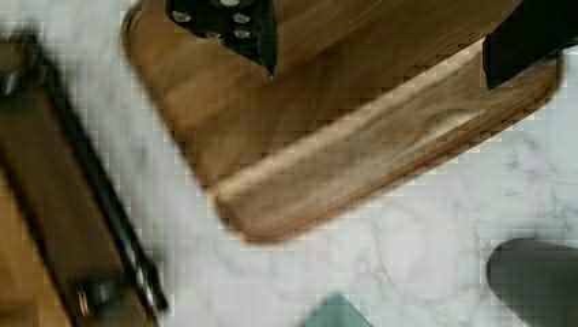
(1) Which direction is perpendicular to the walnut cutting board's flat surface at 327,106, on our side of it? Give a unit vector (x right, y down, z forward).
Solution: (-0.09, 0.00, -1.00)
